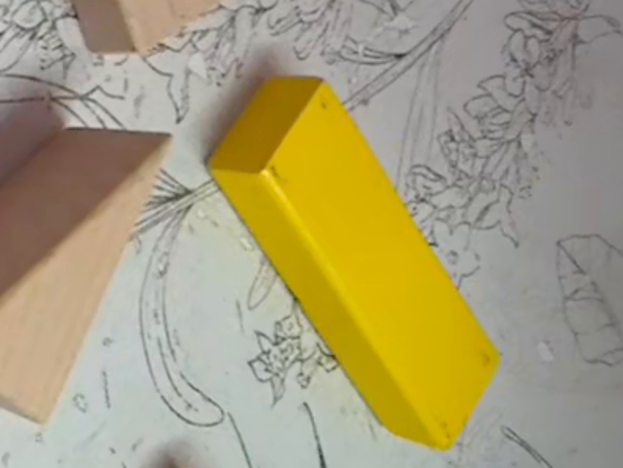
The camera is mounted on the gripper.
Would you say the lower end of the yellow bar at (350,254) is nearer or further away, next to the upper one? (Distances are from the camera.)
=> further away
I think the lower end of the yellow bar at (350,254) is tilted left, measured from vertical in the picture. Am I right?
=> no
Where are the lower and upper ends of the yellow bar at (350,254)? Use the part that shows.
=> (461,444) and (252,86)
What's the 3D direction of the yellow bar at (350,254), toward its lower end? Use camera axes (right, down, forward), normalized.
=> [0.37, 0.71, 0.60]
